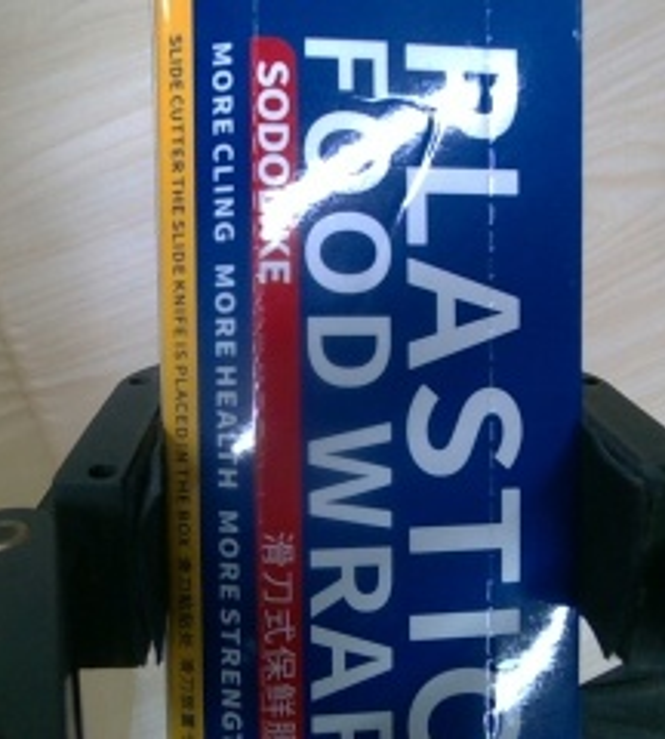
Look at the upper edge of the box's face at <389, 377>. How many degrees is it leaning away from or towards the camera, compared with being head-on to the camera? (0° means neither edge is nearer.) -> Towards by 3 degrees
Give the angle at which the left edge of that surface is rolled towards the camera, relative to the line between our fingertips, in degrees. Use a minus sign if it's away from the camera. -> 4
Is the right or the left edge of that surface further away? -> Right
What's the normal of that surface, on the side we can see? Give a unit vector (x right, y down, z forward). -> x=0.13, y=0.04, z=-0.99
